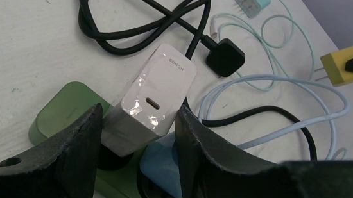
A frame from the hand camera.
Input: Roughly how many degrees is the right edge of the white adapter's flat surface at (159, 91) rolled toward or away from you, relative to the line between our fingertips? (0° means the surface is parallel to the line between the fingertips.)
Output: away by 23°
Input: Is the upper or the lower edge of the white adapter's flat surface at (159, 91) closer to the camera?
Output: lower
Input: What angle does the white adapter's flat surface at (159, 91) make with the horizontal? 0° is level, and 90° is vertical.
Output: 5°
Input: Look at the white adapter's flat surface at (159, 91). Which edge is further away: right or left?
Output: right
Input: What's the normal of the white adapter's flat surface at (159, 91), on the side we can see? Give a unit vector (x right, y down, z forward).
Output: (0.48, -0.37, -0.80)
